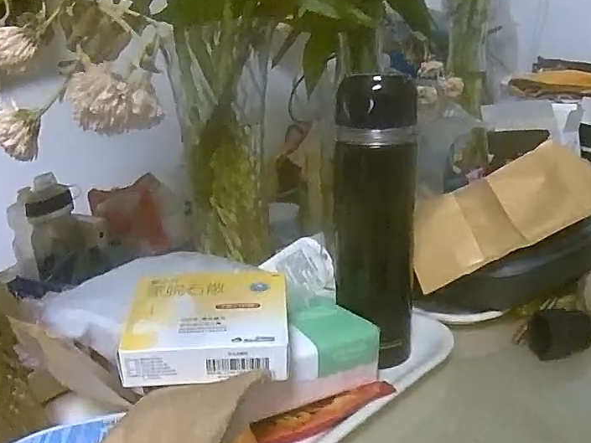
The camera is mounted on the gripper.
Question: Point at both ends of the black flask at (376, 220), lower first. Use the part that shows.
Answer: (385, 368) and (370, 74)

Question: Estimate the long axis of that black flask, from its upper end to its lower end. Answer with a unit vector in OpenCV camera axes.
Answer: x=0.12, y=0.96, z=0.25

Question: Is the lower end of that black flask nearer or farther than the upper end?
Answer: farther

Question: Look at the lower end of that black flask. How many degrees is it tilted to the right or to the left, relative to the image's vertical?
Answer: 3° right

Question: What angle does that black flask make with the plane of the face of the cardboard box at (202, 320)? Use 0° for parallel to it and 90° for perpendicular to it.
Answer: 77°

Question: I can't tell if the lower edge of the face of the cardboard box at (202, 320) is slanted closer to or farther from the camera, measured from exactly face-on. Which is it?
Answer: closer

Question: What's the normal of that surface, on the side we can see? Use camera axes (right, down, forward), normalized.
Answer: x=0.04, y=-0.92, z=-0.40

